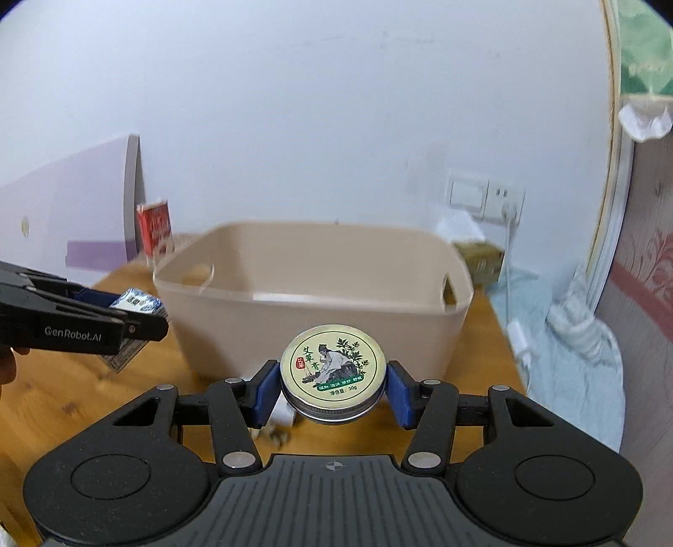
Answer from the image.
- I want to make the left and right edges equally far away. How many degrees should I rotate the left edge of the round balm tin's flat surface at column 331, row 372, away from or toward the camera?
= 0 deg.
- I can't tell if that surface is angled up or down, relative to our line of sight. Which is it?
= Up.
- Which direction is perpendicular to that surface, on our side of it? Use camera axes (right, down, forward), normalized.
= (0.01, -0.78, -0.63)
